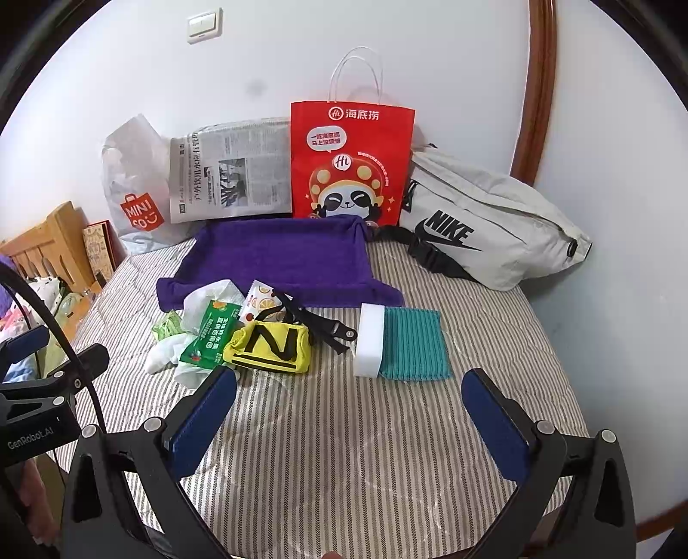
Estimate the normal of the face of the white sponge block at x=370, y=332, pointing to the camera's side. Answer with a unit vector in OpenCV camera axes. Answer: x=0.00, y=-0.74, z=-0.68
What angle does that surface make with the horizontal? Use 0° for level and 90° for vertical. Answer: 3 degrees
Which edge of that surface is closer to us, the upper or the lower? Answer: Lower
